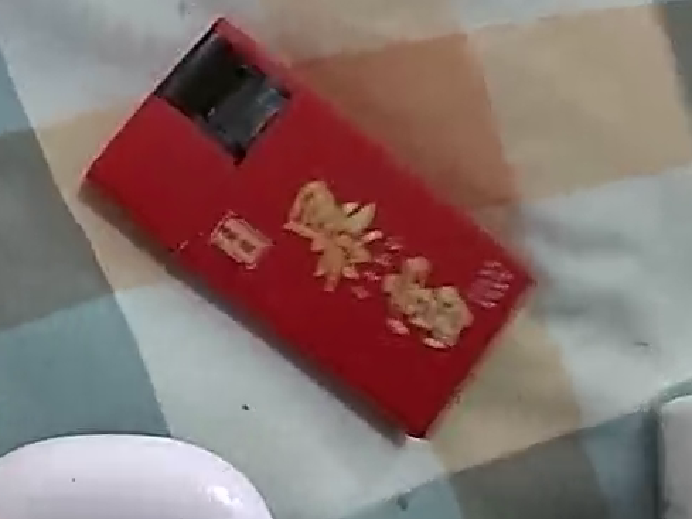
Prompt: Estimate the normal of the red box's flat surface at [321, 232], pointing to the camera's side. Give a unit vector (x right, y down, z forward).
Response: (0.34, -0.07, -0.94)

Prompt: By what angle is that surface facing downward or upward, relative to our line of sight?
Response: 6 deg up

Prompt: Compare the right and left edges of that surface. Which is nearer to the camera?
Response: left

